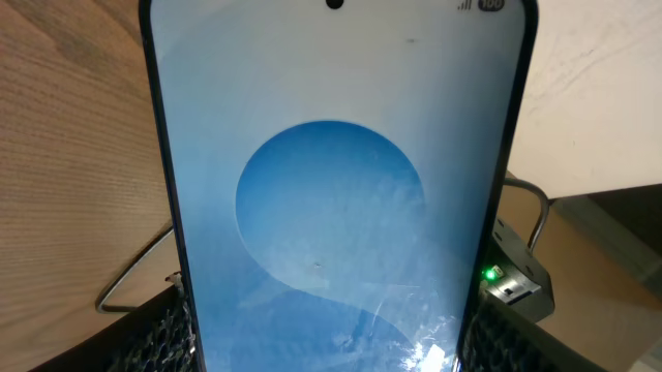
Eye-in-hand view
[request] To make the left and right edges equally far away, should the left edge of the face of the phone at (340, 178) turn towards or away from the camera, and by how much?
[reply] Turn it 1° towards the camera.
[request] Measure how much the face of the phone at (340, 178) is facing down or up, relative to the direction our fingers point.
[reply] 7° up.
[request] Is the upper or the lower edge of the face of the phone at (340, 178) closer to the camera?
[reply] Upper.
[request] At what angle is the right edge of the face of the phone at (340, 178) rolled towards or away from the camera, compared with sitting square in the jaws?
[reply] 2° towards.
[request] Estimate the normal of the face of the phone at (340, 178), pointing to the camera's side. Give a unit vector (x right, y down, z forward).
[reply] [-0.04, 0.33, -0.94]
